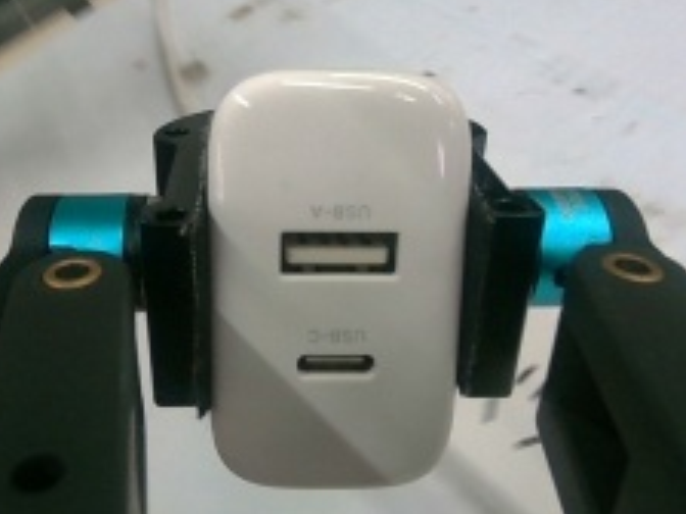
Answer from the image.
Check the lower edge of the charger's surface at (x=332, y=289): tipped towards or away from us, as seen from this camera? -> away from us
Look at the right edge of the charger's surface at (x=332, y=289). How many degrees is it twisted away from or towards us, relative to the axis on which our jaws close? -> towards us by 3°
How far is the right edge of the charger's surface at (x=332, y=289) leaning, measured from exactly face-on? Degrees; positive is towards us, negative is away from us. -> -4
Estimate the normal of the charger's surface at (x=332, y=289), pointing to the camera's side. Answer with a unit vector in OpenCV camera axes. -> [0.08, 0.28, -0.96]
